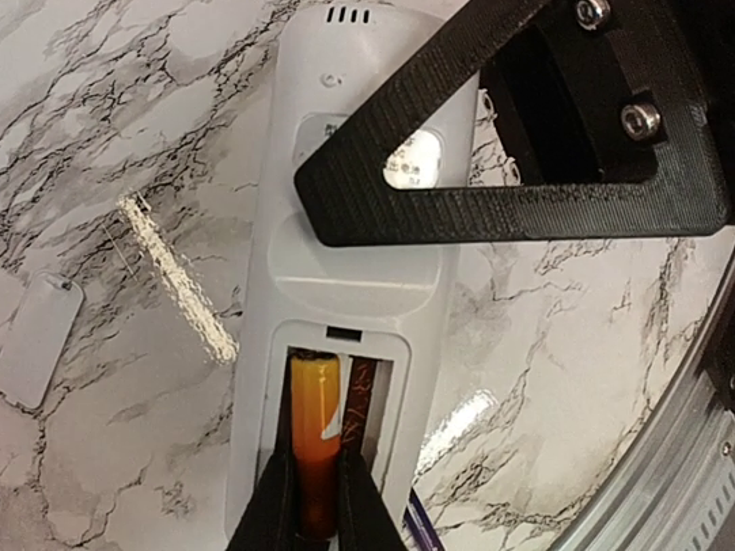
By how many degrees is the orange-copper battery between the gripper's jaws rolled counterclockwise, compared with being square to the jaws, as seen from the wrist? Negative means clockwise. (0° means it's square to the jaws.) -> 1
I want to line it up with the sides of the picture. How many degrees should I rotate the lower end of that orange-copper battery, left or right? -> turn it 2° left
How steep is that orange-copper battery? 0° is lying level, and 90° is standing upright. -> 18°
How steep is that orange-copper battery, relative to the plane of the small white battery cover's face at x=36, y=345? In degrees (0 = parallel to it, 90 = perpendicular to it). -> 18°
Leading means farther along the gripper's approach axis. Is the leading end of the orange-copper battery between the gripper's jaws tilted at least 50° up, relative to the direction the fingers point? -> yes
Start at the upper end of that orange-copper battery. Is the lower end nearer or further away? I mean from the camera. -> further away
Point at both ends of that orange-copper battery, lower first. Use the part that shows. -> x=320, y=539 and x=312, y=351
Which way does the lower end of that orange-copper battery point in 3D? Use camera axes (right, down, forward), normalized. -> [0.03, 0.99, 0.10]
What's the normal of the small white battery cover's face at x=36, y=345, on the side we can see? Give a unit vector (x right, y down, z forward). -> [0.29, -0.23, -0.93]
